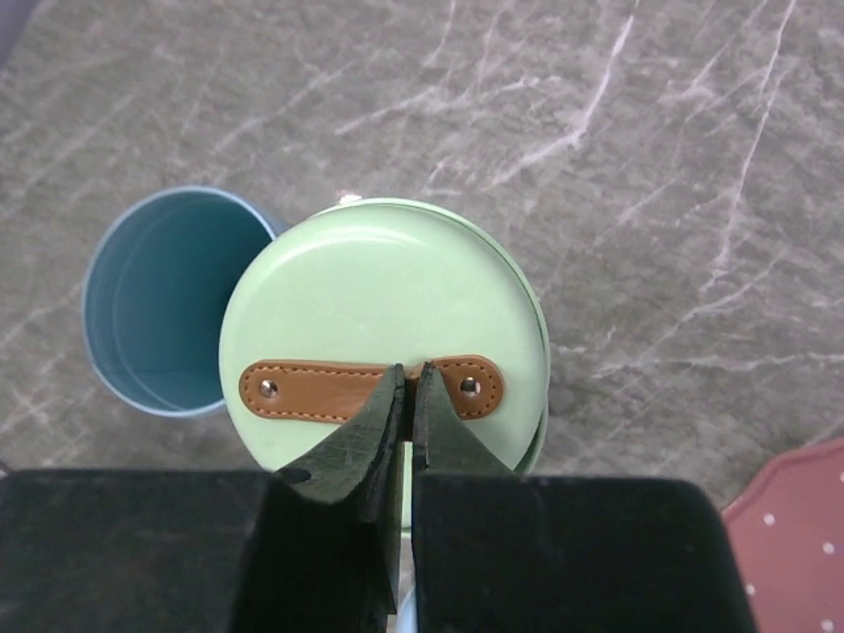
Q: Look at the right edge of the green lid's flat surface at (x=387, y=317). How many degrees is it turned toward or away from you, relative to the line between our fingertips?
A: 4° toward.
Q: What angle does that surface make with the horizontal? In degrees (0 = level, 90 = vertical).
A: 19°.
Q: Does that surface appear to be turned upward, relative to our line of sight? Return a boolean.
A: False
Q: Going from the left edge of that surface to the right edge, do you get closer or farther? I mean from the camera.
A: Closer.
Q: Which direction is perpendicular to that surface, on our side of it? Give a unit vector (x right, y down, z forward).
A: (-0.10, 0.25, -0.96)
